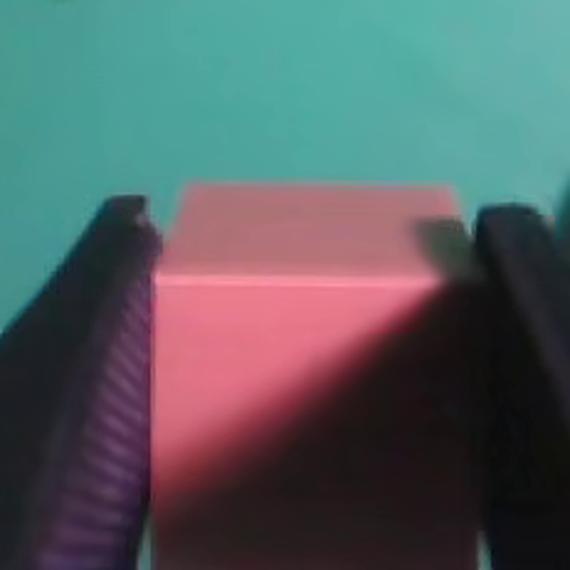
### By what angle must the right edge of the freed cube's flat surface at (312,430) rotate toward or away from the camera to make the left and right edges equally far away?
Turn it toward the camera by 3°.

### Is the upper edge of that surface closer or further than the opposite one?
Closer.

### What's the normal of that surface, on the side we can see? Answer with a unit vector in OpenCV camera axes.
x=0.02, y=0.38, z=-0.93

